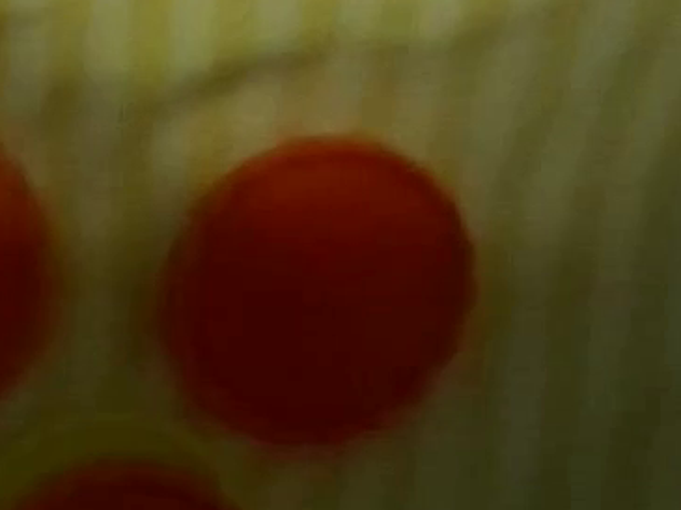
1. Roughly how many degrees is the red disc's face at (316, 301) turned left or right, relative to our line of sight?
Right by 10°
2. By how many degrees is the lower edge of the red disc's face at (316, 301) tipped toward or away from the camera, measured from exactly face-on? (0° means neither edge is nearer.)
Away from the camera by 4°
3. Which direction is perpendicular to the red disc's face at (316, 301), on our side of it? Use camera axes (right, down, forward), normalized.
[0.19, 0.04, -0.98]
